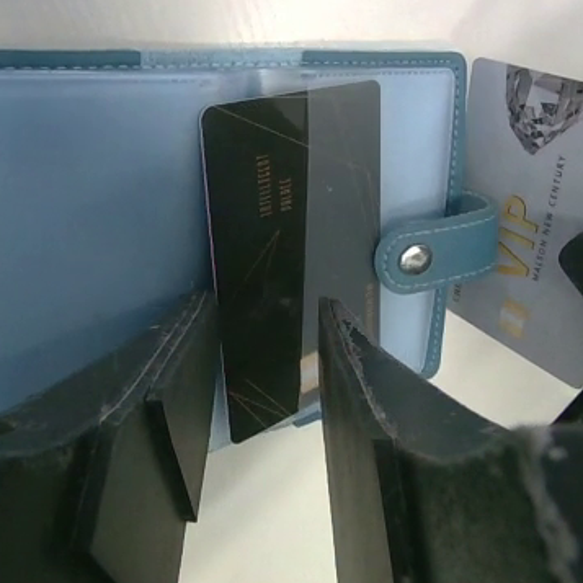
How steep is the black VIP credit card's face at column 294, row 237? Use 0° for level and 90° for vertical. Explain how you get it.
Normal (right, down, forward): x=0.58, y=0.32, z=-0.75
Up: x=0.60, y=0.32, z=-0.74
Result: 1 deg
